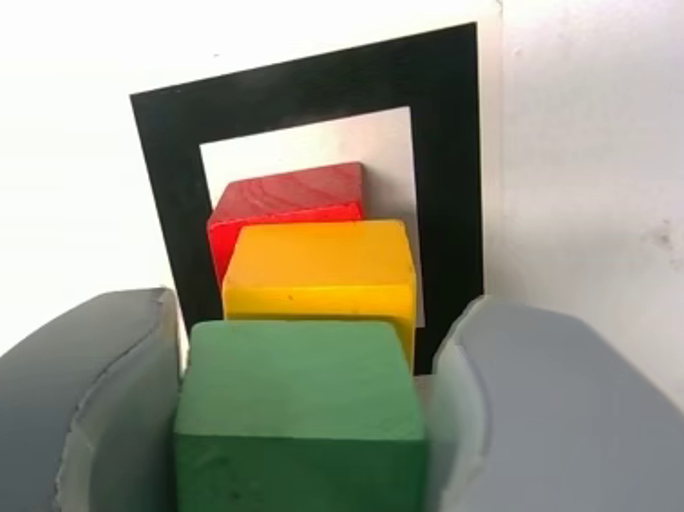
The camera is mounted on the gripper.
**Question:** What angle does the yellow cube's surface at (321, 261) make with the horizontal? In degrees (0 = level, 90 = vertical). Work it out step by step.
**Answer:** Normal (right, down, forward): (-0.03, -0.92, -0.40)
Up: (0.00, 0.36, -0.93)
Result: 88 deg

